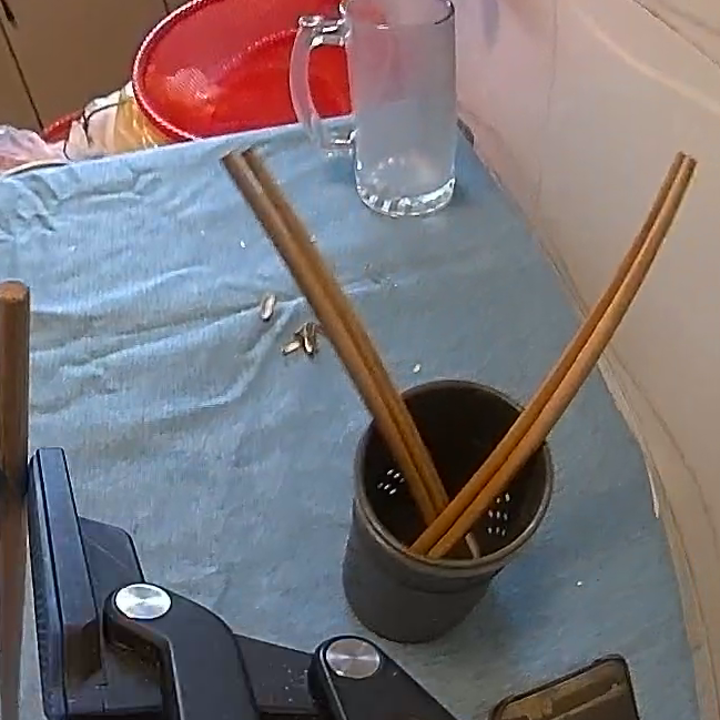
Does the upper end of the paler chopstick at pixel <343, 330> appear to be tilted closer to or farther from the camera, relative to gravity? Farther.
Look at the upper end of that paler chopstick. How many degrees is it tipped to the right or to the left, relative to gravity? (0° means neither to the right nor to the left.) Left by 30 degrees.
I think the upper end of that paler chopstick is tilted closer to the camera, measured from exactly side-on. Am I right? Yes.
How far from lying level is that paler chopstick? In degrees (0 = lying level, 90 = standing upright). 58 degrees.
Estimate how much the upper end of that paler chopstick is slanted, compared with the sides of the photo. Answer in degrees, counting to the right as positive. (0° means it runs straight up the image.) -30
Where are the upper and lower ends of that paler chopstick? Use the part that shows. <231, 152> and <438, 515>
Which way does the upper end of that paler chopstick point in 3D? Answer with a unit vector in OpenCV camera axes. [-0.43, -0.73, -0.53]
